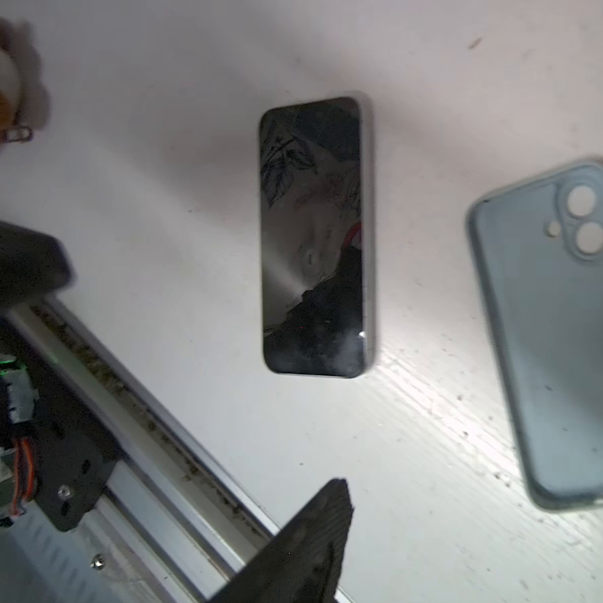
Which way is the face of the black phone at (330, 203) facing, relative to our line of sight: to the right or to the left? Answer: left
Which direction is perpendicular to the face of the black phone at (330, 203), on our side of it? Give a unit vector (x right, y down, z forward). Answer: (-0.65, 0.04, -0.76)
